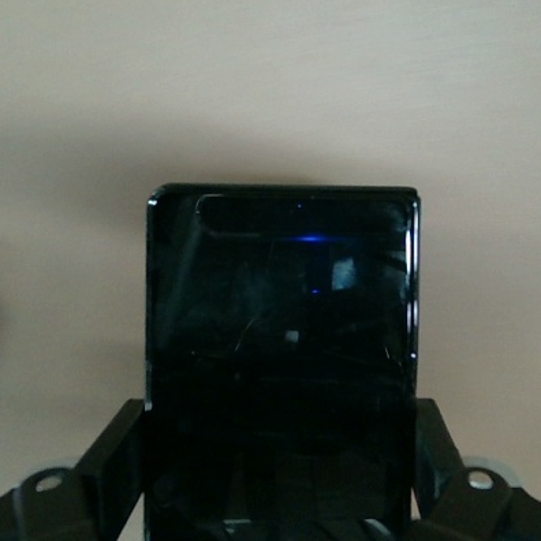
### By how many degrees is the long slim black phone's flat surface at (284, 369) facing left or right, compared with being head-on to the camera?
left by 2°

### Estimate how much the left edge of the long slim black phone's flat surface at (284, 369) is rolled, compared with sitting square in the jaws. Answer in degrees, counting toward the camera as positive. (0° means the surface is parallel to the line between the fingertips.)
1

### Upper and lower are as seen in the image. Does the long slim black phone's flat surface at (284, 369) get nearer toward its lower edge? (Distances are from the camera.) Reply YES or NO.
NO

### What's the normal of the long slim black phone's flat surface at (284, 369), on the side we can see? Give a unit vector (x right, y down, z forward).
[-0.07, 0.11, -0.99]

